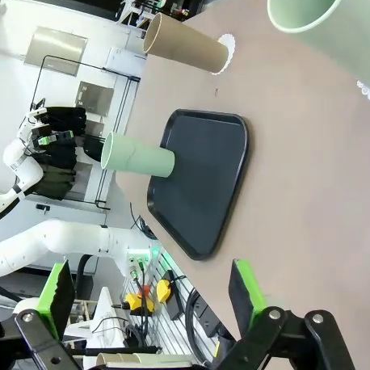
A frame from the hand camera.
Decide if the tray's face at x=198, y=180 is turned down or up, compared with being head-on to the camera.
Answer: Up
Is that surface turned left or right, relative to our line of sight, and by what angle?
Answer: 59 degrees left
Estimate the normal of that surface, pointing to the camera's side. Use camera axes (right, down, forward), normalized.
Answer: [-0.86, -0.18, -0.48]
